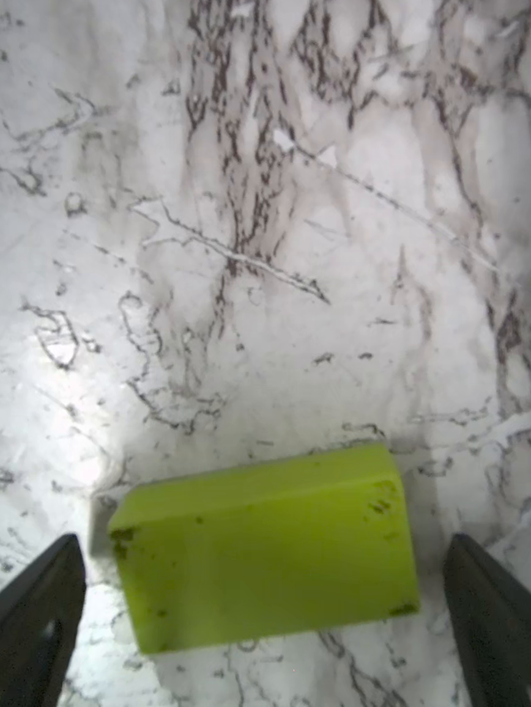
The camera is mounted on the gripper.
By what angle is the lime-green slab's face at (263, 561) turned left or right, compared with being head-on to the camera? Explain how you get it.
Normal (right, down, forward): x=-0.04, y=0.22, z=-0.98
Result: 3 degrees left
